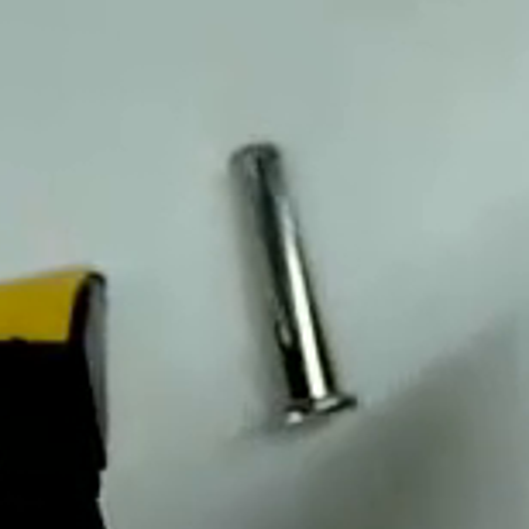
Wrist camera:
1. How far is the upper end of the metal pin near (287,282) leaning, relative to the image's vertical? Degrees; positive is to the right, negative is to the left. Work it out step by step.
Ends: upper (257,144); lower (321,419)
Result: -13
